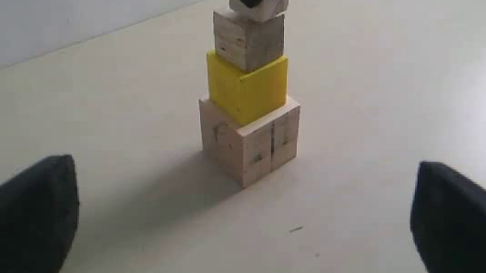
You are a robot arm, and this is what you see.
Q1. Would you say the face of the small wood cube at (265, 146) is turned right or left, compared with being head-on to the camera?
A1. Right.

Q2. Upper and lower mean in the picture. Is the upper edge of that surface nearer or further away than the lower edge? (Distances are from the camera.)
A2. Nearer.

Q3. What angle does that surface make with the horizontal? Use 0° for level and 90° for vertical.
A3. 90°.

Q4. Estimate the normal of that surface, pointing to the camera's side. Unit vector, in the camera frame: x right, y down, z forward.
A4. [0.61, 0.54, -0.59]

